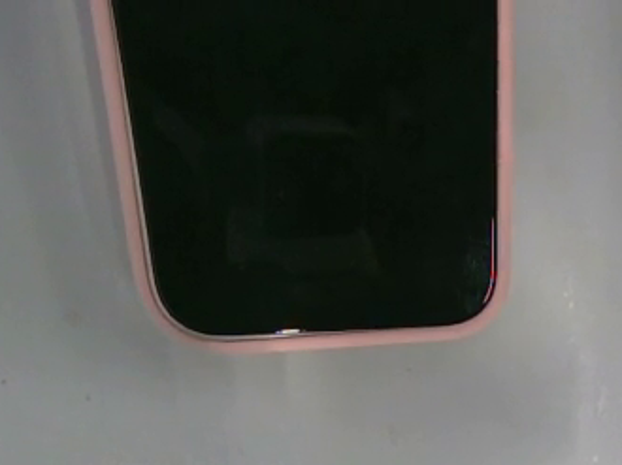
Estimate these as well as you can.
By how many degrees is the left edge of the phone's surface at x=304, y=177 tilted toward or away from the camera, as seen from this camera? 0 degrees
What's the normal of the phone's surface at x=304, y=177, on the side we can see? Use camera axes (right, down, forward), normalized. (0.00, 0.05, -1.00)
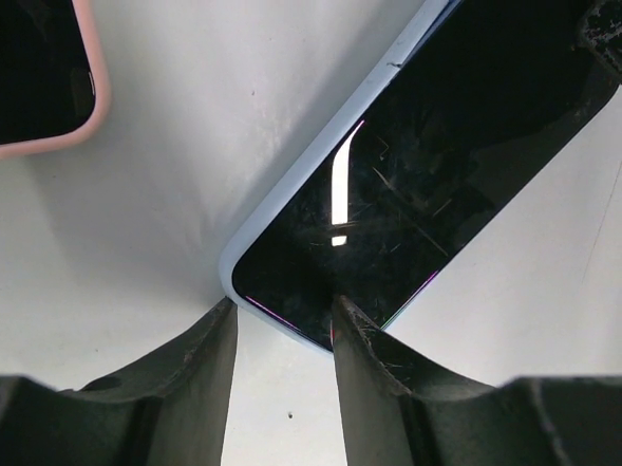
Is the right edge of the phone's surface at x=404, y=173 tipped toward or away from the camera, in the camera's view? away
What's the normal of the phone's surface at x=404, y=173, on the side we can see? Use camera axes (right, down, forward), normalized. (0.35, 0.37, -0.86)
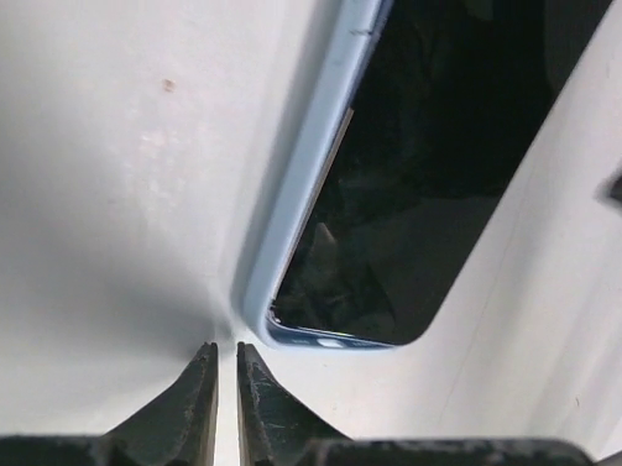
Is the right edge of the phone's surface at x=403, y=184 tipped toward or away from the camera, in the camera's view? away
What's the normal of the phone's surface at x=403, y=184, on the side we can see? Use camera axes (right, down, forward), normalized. (0.55, 0.29, -0.78)
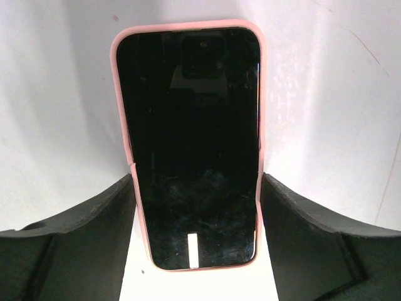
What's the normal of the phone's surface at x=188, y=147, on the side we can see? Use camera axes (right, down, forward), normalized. (0.03, 0.34, -0.94)
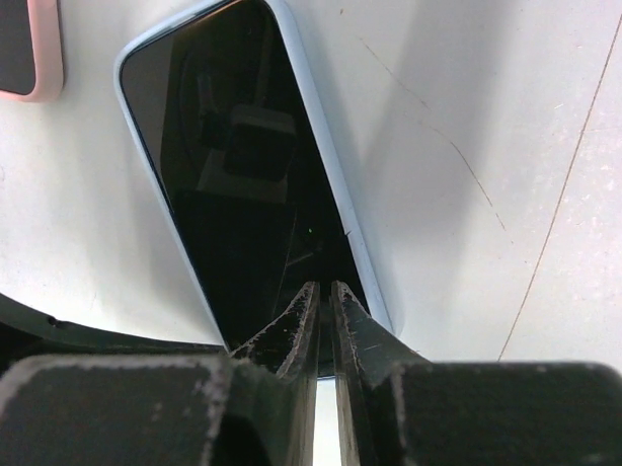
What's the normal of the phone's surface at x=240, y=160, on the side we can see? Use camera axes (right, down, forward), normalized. (-0.39, 0.29, -0.88)
